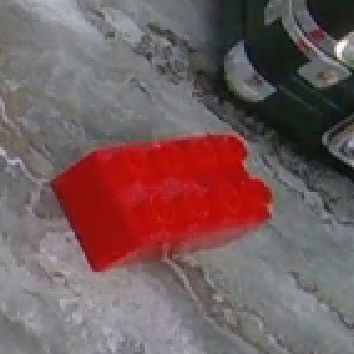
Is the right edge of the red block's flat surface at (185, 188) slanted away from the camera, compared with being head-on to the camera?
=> Yes
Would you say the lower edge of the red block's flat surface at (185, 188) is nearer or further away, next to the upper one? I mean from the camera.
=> Nearer
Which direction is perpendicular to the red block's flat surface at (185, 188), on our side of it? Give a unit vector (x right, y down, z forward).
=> [0.71, -0.37, -0.60]
